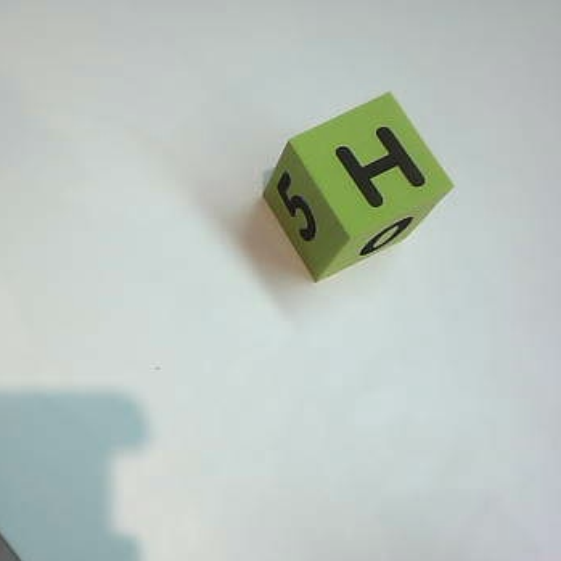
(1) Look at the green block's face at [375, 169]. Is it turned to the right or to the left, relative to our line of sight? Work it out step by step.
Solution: Normal (right, down, forward): x=0.23, y=-0.34, z=-0.91
Result: Right.
